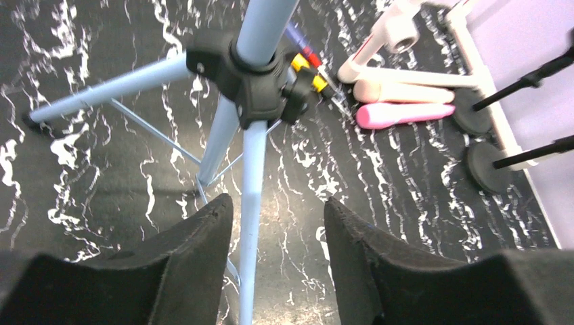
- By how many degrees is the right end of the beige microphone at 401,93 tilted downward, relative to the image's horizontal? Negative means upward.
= 4
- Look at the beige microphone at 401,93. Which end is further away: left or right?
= Right.
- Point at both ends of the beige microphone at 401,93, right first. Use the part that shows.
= 454,96 and 353,90
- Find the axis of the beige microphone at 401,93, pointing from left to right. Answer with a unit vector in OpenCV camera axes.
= x=0.89, y=-0.06, z=0.45
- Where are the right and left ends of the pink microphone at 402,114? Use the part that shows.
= 454,110 and 356,117
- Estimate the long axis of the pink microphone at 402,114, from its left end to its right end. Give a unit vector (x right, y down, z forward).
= x=0.87, y=-0.13, z=0.48
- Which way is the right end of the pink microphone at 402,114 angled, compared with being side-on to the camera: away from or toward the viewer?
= Away.
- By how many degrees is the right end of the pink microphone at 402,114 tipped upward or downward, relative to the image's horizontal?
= Up by 4°.
